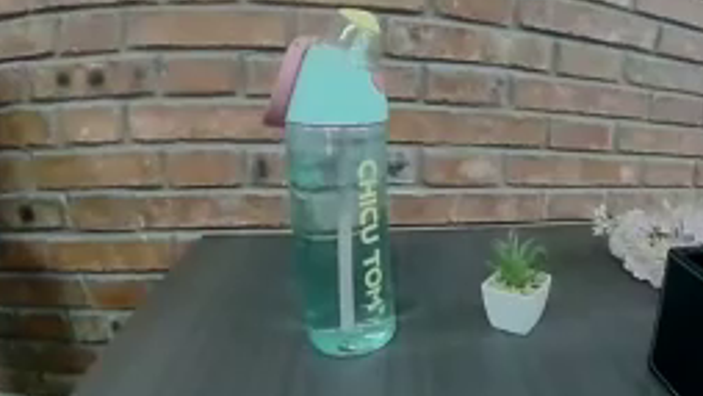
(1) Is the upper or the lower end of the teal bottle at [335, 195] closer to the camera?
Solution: upper
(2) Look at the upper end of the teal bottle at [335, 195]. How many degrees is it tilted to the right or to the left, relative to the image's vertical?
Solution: left by 4°
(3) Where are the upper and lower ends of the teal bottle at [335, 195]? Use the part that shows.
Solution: [336, 34] and [355, 354]
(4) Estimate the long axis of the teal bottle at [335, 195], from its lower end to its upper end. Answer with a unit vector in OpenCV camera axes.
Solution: x=-0.05, y=-0.96, z=-0.26
